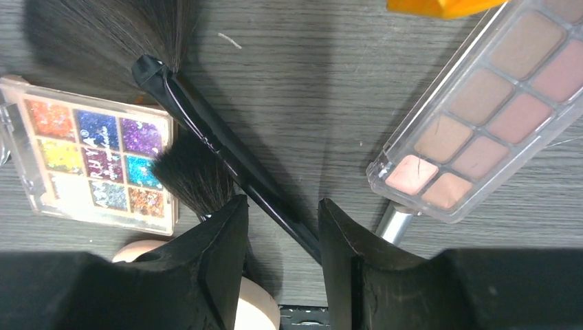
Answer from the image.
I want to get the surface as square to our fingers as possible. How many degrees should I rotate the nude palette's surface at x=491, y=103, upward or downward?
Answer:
Turn it 17° down.
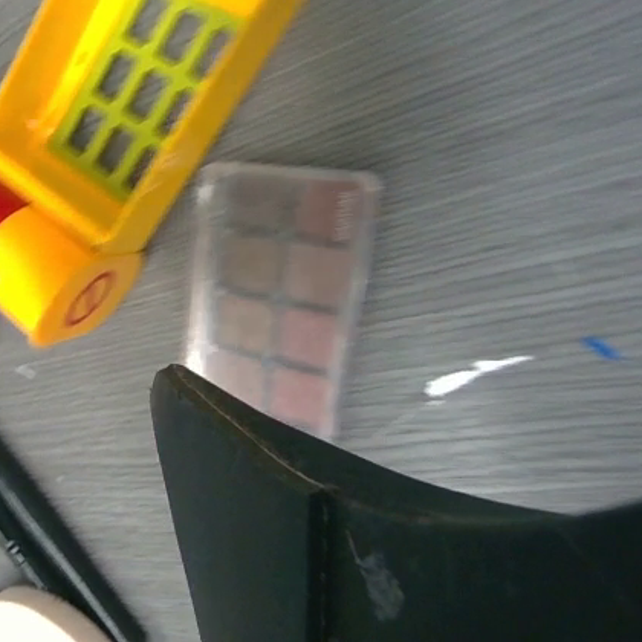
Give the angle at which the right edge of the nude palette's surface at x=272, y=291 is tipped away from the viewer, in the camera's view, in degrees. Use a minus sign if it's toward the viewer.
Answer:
-19
